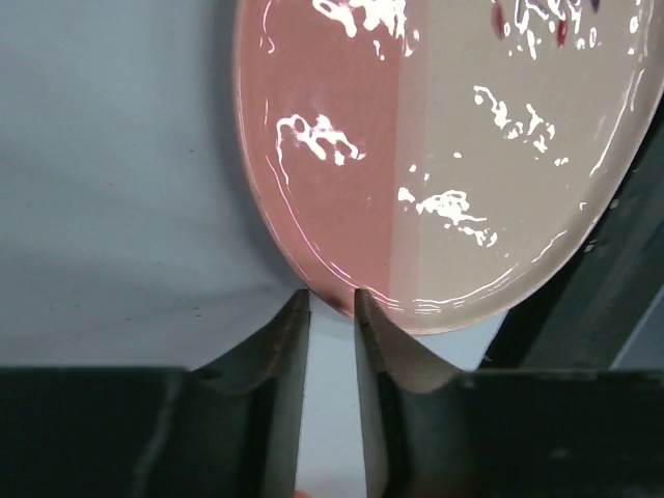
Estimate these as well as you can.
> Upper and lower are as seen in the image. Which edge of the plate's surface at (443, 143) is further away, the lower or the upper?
lower
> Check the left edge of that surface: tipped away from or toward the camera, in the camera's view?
toward
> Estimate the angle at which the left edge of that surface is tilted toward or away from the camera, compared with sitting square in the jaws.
toward by 27 degrees
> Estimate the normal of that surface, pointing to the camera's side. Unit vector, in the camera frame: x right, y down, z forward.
(0.45, 0.32, -0.83)
